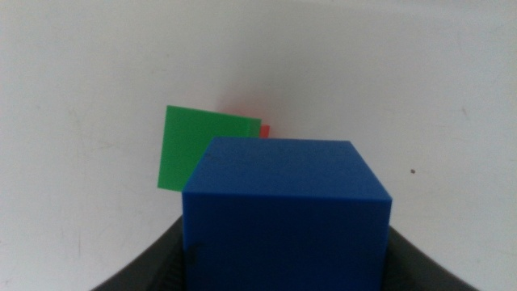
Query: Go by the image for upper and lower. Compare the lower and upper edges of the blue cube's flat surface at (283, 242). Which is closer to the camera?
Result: The upper edge.
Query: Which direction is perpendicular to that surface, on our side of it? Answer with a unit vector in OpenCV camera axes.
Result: [0.00, 0.21, -0.98]
